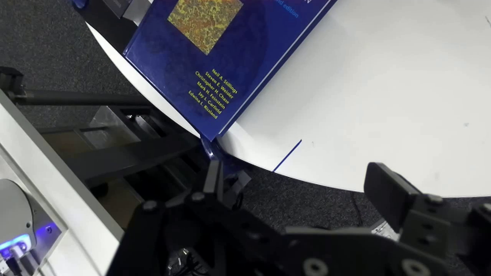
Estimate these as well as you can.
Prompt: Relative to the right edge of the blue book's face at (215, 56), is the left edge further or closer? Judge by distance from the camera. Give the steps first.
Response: Normal (right, down, forward): (-0.31, 0.14, -0.94)
Result: Further

